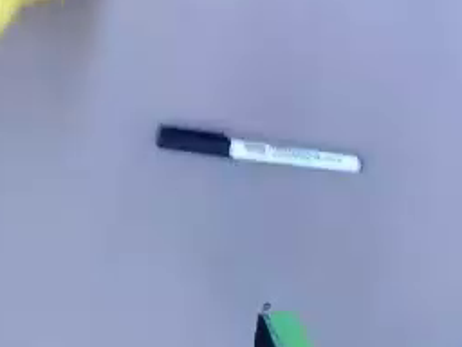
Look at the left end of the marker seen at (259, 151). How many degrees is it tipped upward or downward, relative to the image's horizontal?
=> 8 degrees upward
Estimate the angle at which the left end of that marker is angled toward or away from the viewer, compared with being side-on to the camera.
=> 2 degrees toward the viewer
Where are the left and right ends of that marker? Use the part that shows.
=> (157, 136) and (361, 166)
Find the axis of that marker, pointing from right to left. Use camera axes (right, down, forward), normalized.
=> x=-0.99, y=-0.15, z=0.00
